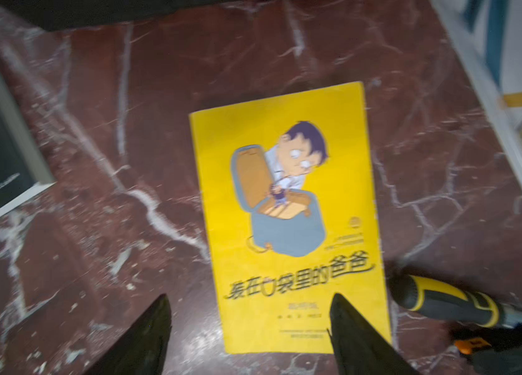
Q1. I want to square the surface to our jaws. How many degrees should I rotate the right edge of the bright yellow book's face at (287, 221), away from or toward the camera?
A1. Turn it away from the camera by 6°.

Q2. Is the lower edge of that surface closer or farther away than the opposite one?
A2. Farther away.

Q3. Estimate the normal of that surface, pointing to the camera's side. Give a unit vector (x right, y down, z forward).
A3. (-0.06, 0.08, -1.00)

